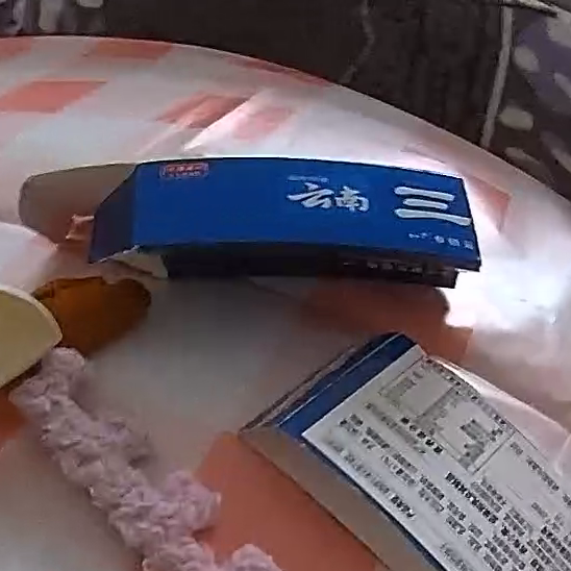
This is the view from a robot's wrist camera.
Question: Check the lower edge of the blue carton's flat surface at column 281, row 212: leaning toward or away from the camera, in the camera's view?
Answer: Toward the camera

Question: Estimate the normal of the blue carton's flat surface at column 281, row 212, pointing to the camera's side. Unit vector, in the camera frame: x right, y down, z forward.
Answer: [-0.01, -0.55, -0.83]

